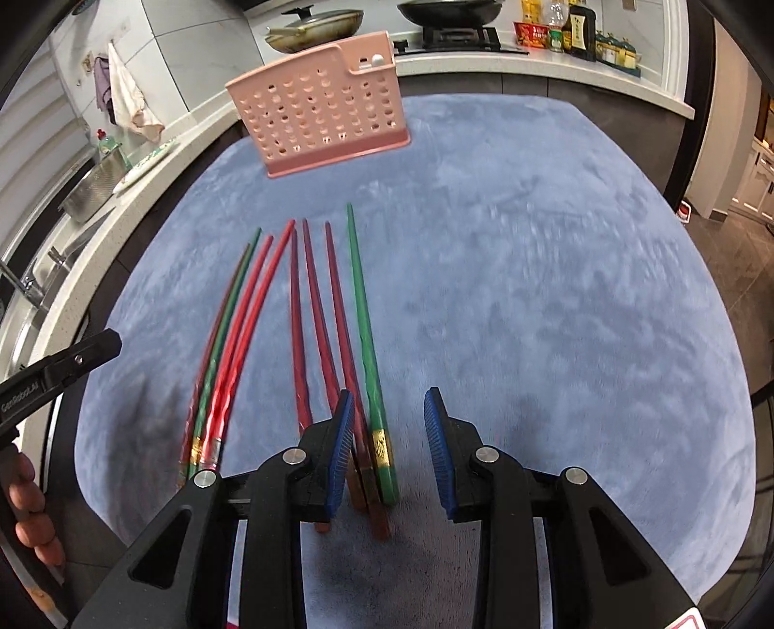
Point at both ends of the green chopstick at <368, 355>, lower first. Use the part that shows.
<392, 505> and <349, 203>
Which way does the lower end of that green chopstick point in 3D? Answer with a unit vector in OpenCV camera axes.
x=0.15, y=0.81, z=-0.57
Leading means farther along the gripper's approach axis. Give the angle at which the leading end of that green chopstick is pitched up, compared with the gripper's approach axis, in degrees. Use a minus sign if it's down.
42
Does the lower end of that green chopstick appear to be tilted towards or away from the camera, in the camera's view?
towards the camera
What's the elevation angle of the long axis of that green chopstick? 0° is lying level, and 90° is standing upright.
0 degrees
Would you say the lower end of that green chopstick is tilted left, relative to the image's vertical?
no
